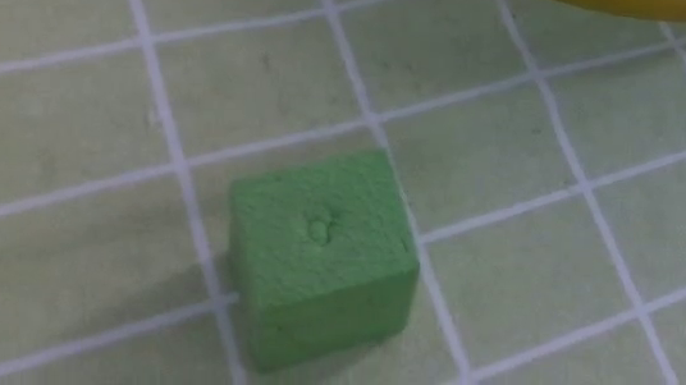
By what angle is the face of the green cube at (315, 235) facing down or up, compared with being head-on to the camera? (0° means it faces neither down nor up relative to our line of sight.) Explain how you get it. Normal (right, down, forward): [0.04, -0.49, -0.87]
Result: 27° up
